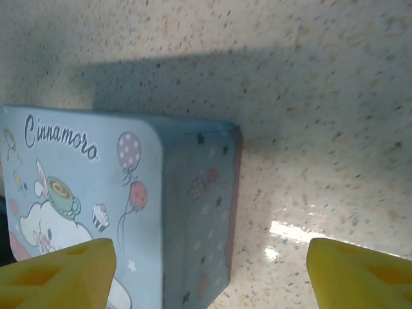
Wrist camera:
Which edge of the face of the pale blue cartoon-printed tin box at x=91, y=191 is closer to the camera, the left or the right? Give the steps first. Normal (right, down, forward): x=-0.55, y=0.14, z=-0.82
Result: the right edge
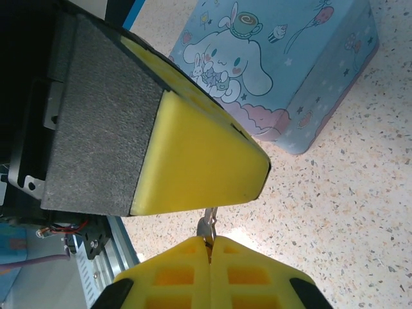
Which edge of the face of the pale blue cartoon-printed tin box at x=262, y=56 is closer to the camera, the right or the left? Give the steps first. Normal (right, down, forward): x=-0.66, y=-0.22, z=-0.72
Result: the right edge
